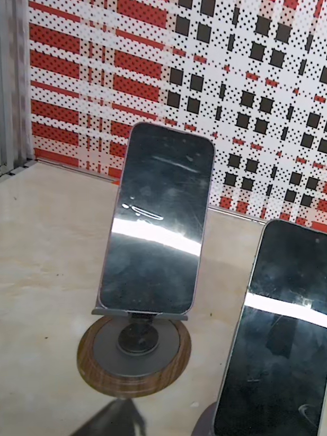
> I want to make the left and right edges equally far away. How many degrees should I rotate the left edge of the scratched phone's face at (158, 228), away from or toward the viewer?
Turn it 1° away from the viewer
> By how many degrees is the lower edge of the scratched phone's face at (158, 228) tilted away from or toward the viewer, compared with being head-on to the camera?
7° toward
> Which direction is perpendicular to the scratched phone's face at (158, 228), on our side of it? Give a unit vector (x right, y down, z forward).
(0.02, -0.14, -0.99)
